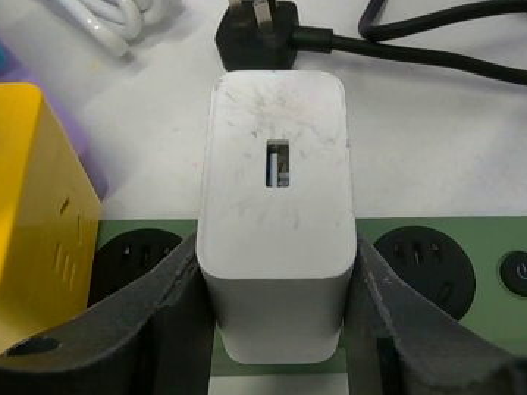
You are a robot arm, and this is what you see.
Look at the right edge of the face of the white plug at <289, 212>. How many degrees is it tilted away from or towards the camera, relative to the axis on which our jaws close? 3 deg away from the camera.
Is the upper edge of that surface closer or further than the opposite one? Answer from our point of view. Further.
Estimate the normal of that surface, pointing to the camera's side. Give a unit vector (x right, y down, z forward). (-0.02, -0.53, -0.85)
